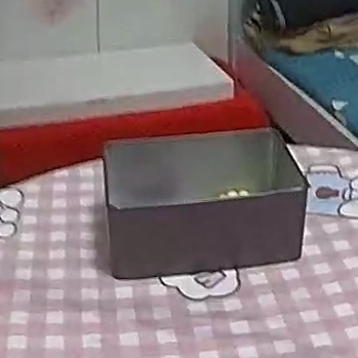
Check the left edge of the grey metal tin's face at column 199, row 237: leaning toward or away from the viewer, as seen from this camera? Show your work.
Normal (right, down, forward): [0.15, 0.52, -0.84]
Result: Toward

